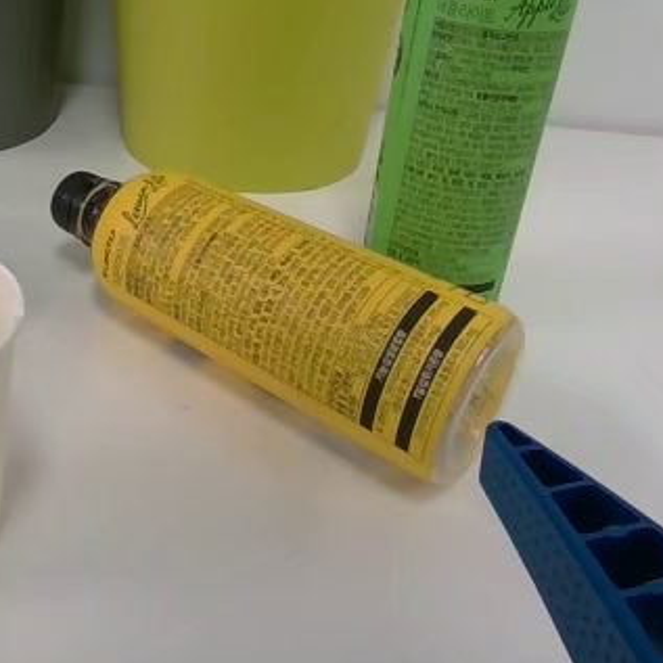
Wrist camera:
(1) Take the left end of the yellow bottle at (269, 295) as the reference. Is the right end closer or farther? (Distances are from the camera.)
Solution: Closer.
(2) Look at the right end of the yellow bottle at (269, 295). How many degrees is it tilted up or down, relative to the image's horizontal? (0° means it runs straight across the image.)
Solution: Down by 27°.
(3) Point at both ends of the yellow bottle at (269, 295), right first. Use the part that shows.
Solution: (497, 410) and (57, 188)
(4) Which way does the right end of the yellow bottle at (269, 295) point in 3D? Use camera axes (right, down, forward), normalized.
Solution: (0.82, 0.41, -0.39)
